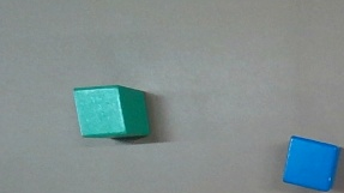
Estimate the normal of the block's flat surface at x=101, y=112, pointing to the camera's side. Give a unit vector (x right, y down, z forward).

[-0.41, -0.16, -0.90]

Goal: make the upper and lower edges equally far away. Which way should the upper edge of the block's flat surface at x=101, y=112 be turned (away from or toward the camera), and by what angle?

Turn it toward the camera by 8°.

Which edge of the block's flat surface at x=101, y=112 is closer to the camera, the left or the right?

Right.

